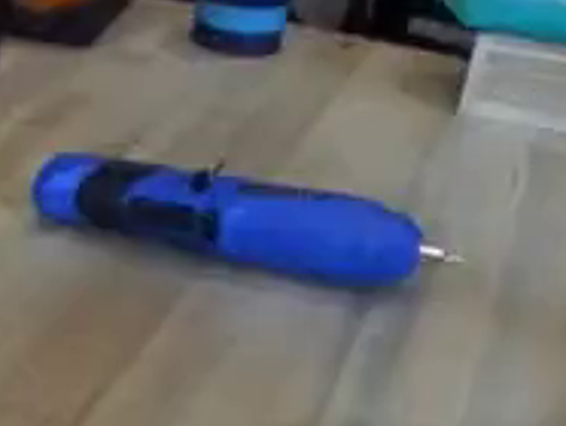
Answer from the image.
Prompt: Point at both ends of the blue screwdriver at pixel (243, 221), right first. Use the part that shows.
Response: (459, 264) and (35, 179)

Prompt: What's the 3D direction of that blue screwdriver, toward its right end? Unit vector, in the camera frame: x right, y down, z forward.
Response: [0.97, 0.21, -0.11]

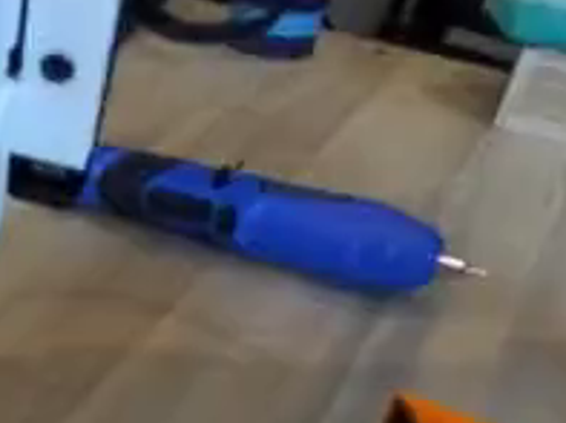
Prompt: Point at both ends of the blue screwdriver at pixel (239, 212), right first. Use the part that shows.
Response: (481, 281) and (22, 151)

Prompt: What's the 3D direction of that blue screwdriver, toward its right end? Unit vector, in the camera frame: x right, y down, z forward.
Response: [0.95, 0.30, -0.12]

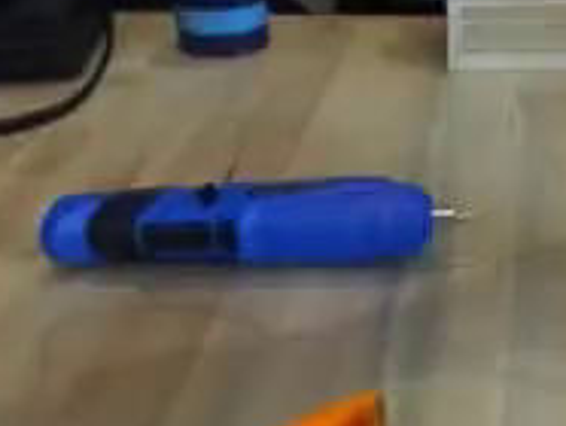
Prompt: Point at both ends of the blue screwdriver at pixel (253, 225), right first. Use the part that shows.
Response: (458, 221) and (40, 230)

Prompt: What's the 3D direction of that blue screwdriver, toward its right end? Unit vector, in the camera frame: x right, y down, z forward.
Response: [0.99, -0.03, -0.16]

